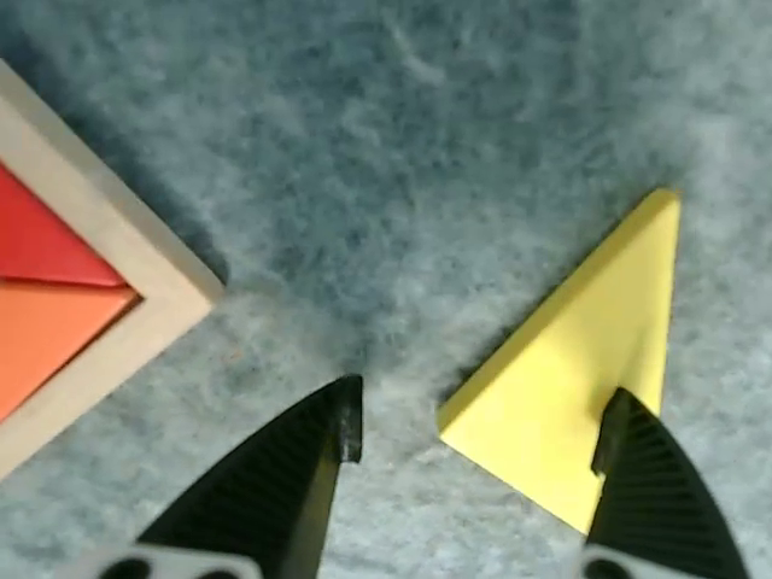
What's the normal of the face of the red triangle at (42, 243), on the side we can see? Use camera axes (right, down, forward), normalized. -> x=0.01, y=0.37, z=-0.93
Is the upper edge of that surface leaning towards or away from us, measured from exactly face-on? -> Towards us.
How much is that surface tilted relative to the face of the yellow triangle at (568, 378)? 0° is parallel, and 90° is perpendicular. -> 1 degree.
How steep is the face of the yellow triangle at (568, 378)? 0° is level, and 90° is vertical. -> 2 degrees.
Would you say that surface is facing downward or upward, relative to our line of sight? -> Downward.
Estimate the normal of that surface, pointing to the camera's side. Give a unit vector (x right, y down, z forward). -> x=0.02, y=0.39, z=-0.92
